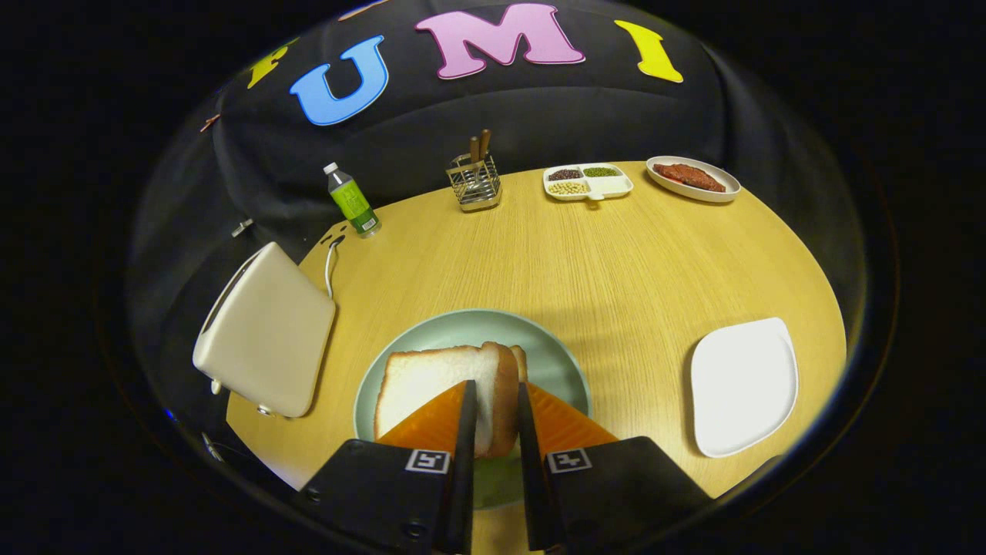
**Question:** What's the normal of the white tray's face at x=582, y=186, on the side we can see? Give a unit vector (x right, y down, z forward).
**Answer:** (-0.29, -0.65, -0.70)

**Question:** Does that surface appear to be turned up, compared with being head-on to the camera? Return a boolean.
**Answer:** True

